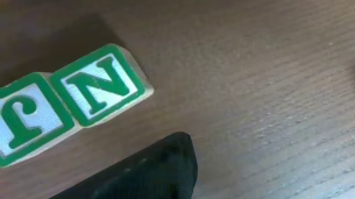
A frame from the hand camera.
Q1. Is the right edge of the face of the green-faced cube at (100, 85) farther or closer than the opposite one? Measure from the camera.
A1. Closer

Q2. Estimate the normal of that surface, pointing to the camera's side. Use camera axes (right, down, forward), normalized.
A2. [-0.08, 0.02, -1.00]

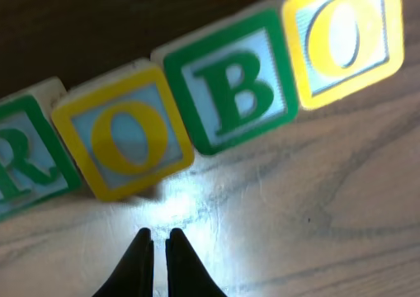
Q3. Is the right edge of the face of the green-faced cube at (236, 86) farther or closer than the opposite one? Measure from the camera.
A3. Farther

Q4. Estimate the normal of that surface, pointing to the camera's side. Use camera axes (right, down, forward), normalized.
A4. [0.29, 0.33, -0.90]

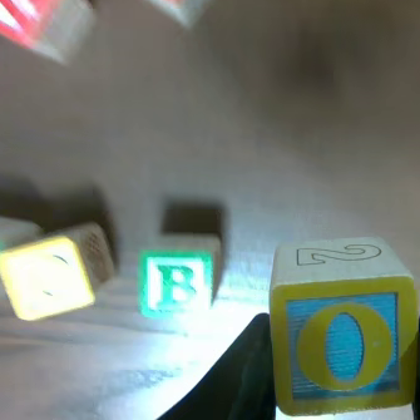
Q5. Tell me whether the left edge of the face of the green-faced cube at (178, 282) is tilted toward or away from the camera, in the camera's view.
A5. Away

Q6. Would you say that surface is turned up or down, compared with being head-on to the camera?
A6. Down

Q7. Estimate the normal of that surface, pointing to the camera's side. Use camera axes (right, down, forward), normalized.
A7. [-0.12, 0.19, -0.97]

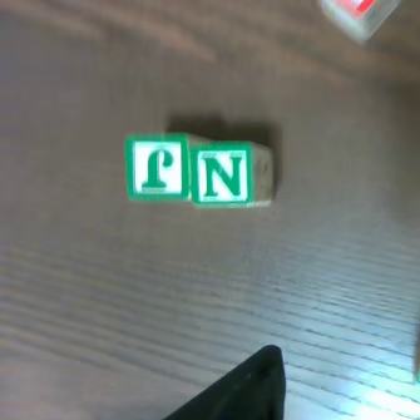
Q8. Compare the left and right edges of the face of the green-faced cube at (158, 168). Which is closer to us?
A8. Right

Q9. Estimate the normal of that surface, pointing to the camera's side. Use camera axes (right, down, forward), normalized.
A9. [-0.43, 0.02, -0.90]

